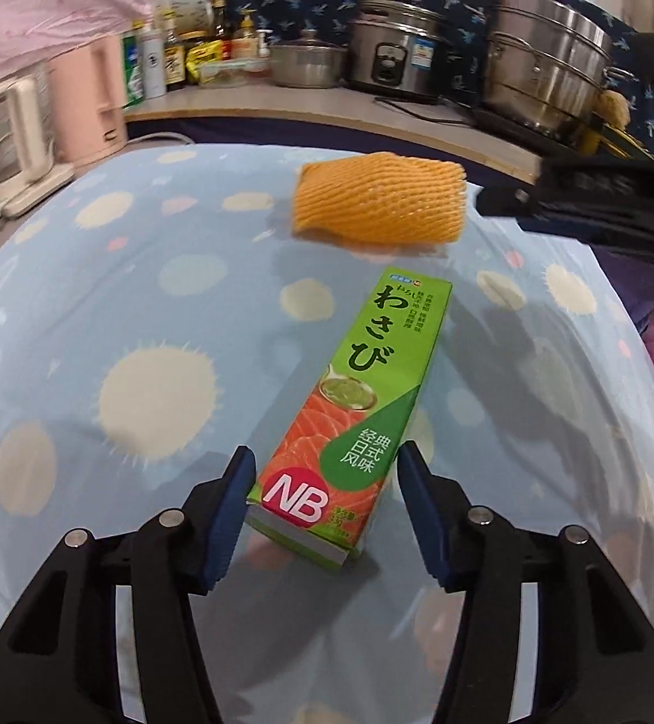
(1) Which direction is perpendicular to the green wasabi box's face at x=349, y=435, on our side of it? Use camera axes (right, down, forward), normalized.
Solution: [-0.06, -0.69, -0.72]
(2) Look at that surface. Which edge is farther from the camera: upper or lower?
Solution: Upper
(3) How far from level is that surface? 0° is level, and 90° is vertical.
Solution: 12 degrees
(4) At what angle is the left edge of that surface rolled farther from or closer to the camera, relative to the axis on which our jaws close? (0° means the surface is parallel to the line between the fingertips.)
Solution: Farther by 4 degrees
